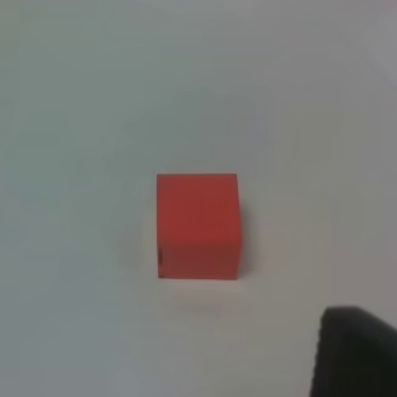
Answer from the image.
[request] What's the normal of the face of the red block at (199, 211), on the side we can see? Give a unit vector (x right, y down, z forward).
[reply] [0.02, -0.58, -0.82]
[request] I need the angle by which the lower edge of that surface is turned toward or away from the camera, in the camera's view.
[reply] toward the camera by 34°
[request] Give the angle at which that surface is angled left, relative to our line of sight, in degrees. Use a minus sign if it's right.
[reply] -2
